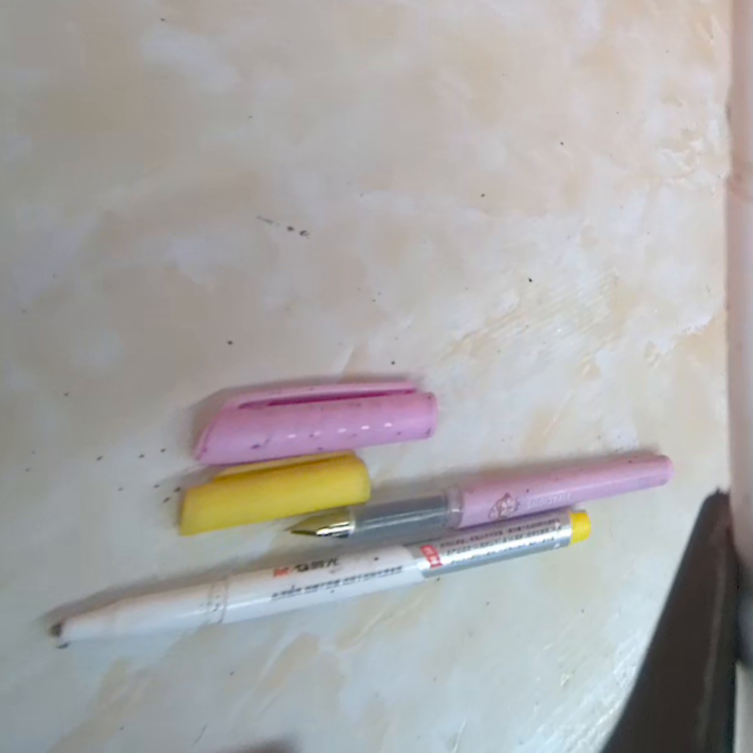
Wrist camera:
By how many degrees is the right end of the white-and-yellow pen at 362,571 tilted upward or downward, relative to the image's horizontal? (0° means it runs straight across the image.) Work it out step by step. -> Ends: right 588,523; left 49,638
Result: 12 deg up.
